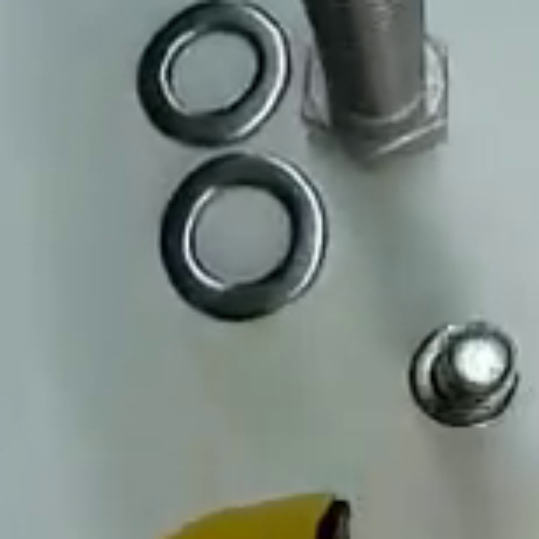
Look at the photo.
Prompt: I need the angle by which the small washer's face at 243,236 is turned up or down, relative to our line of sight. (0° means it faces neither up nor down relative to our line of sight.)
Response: 14° up.

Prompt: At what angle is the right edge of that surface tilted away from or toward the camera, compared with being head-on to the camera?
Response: 14° toward.

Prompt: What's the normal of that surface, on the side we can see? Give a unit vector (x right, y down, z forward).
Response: (-0.21, -0.19, -0.96)

